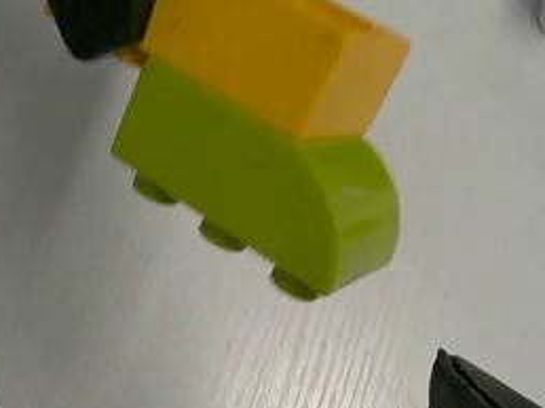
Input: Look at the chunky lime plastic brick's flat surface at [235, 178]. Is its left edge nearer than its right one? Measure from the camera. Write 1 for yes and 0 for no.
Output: 0
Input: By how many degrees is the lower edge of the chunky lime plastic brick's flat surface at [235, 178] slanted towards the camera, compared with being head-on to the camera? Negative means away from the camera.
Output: -7
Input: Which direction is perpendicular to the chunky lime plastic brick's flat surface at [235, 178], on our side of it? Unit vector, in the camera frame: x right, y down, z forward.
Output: x=-0.48, y=0.14, z=-0.87
